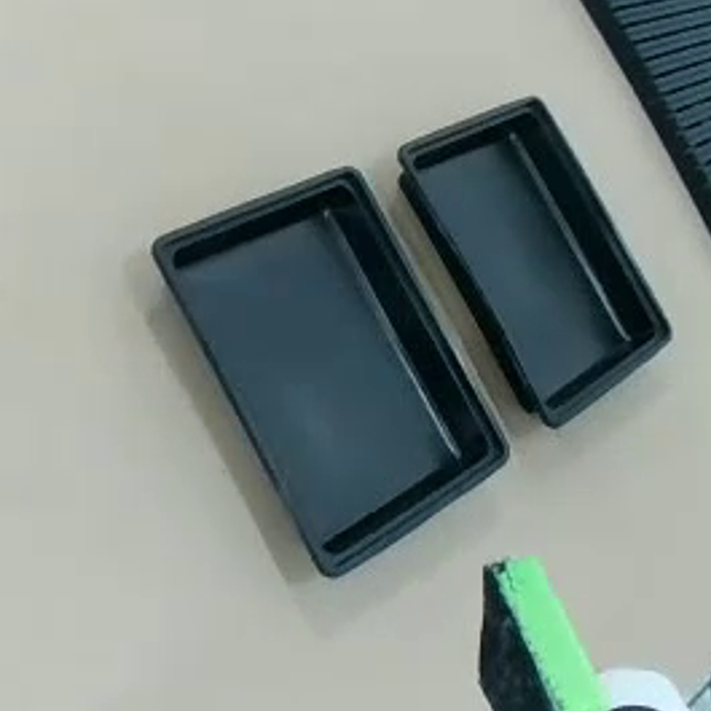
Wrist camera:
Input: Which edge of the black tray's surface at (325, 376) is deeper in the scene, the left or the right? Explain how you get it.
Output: Normal (right, down, forward): x=0.49, y=-0.26, z=-0.83
Result: right
